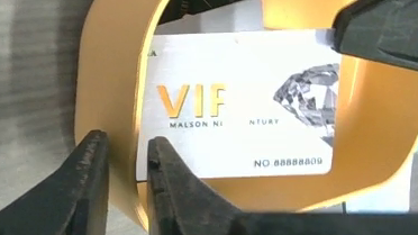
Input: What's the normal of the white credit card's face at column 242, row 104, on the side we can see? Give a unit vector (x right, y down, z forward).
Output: x=0.25, y=0.29, z=-0.92
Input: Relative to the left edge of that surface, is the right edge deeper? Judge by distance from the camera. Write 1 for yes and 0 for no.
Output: 1
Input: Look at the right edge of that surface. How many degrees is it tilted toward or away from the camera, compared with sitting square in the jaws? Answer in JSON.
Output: {"direction": "away", "degrees": 6}
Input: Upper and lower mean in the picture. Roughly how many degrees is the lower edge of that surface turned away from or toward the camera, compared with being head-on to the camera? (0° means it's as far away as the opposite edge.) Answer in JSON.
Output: {"direction": "away", "degrees": 16}
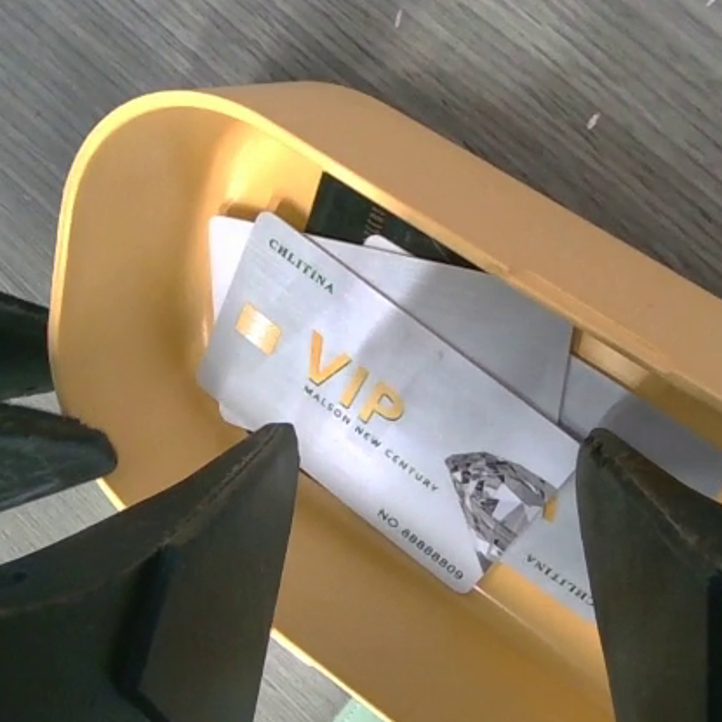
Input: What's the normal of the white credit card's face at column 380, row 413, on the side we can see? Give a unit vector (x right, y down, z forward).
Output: x=-0.50, y=0.36, z=-0.79
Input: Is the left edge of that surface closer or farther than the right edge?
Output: Farther
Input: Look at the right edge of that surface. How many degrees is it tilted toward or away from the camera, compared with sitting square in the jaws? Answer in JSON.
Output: {"direction": "toward", "degrees": 24}
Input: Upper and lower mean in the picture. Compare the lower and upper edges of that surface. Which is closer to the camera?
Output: The upper edge
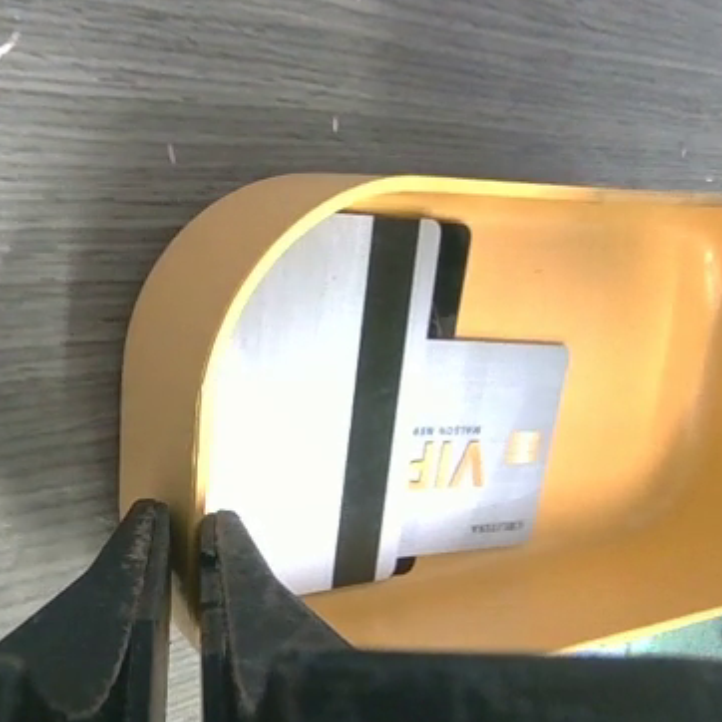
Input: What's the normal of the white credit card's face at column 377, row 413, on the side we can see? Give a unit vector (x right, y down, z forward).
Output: x=0.63, y=0.21, z=-0.75
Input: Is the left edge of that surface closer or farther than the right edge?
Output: Closer
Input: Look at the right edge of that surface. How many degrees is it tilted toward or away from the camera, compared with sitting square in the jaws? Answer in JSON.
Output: {"direction": "away", "degrees": 28}
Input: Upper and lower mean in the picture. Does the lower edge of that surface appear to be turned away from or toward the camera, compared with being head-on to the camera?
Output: Away
